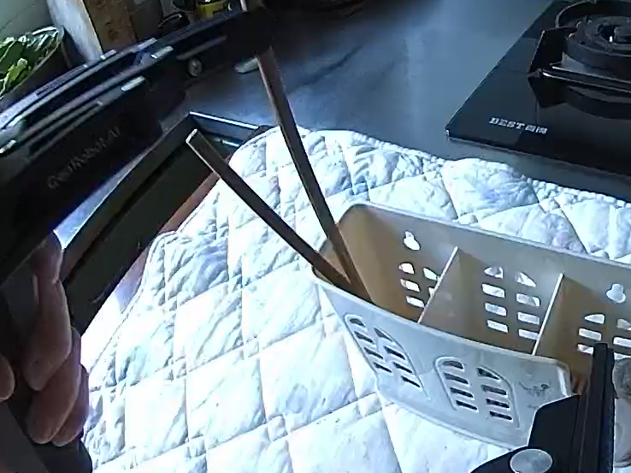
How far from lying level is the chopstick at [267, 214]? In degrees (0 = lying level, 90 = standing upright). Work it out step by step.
Ends: right [349, 290]; left [190, 134]
Axis, left to right (right, down, forward): x=0.66, y=0.59, z=0.47
Up: x=-0.28, y=-0.69, z=-0.67
Result: 65°
